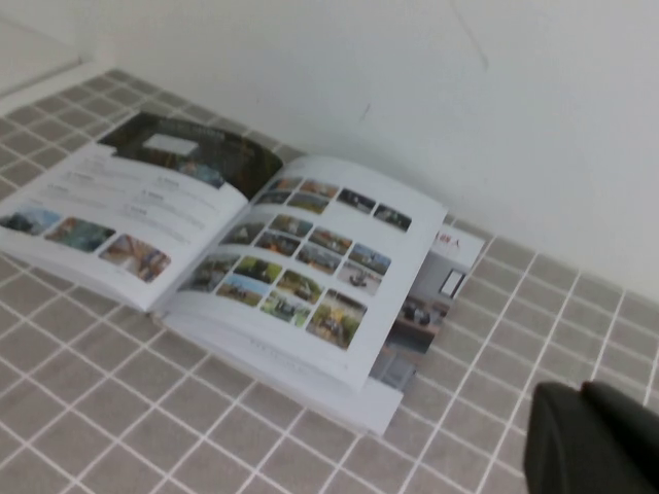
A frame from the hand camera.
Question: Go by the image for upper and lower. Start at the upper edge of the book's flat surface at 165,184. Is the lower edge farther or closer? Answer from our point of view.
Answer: Closer

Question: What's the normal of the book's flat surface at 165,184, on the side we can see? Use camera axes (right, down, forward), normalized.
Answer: [0.05, -0.75, -0.65]

